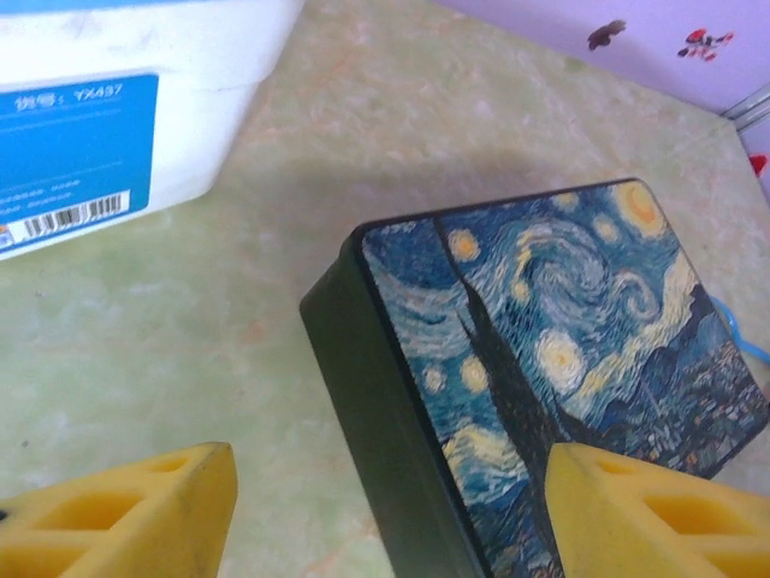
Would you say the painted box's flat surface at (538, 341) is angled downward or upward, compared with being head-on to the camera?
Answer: Upward
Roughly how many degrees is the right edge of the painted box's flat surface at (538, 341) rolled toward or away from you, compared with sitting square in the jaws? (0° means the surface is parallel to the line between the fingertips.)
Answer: 26 degrees away from me
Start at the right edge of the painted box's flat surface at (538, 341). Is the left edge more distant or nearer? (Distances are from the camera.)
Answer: Nearer
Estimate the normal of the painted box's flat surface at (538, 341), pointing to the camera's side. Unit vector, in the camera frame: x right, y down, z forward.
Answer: (0.43, -0.36, -0.83)
